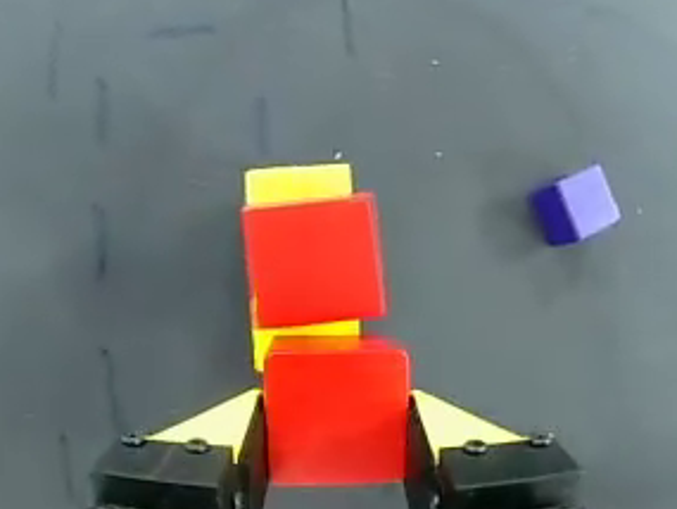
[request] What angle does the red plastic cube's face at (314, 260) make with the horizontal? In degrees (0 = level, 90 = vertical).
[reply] 1°
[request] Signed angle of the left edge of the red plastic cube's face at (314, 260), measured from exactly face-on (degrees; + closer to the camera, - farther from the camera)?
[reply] 3
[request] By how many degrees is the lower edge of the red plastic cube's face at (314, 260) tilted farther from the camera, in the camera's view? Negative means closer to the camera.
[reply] -2
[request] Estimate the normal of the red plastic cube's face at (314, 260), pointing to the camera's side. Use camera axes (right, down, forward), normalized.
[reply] (0.10, -0.04, -0.99)
